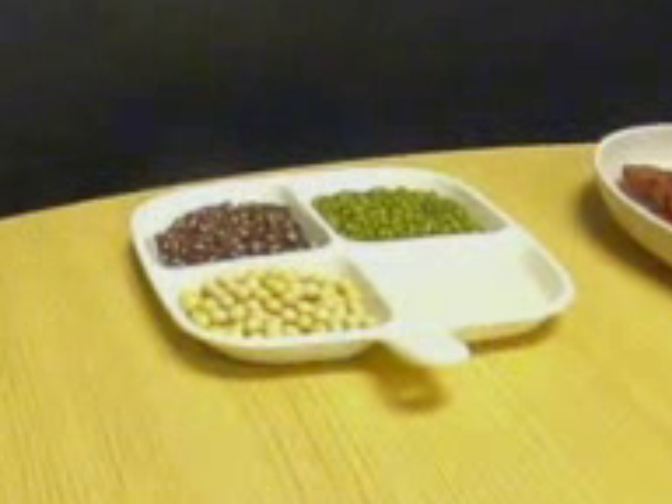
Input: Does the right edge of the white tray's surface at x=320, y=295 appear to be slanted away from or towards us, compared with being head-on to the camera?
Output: Towards us.
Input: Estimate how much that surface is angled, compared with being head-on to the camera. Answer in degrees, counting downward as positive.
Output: -59
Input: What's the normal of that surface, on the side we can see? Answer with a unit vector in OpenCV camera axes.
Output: x=-0.08, y=-0.87, z=-0.48
